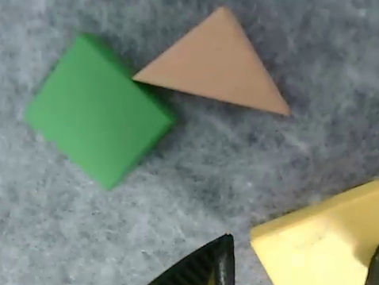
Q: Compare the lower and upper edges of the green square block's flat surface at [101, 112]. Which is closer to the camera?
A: upper
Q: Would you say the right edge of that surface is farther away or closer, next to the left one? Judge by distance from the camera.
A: closer
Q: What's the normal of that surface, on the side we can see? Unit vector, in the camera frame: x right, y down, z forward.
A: [-0.27, 0.29, -0.92]
